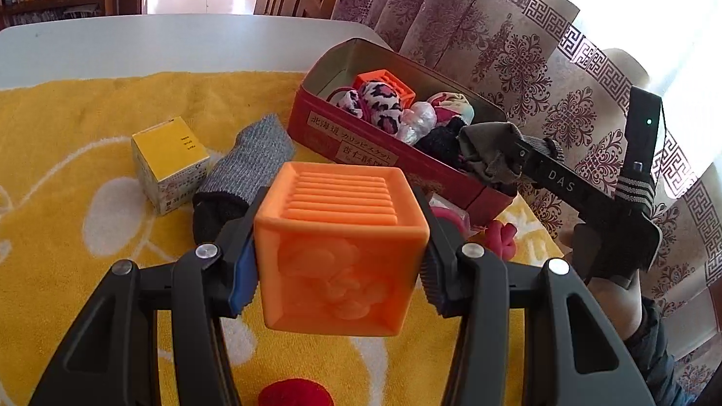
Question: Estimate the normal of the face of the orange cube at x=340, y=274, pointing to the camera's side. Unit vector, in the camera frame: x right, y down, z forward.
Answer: x=0.08, y=0.43, z=-0.90

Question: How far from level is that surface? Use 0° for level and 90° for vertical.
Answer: 61 degrees.

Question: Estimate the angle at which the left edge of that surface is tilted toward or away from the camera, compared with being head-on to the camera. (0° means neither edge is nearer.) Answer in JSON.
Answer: {"direction": "toward", "degrees": 1}

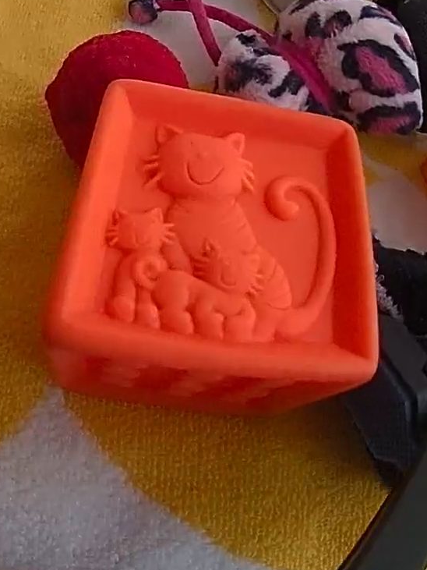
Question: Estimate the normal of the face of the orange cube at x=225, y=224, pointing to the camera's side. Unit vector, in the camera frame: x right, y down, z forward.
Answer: x=0.27, y=-0.34, z=-0.90

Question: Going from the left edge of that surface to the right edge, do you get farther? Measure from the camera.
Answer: Yes.

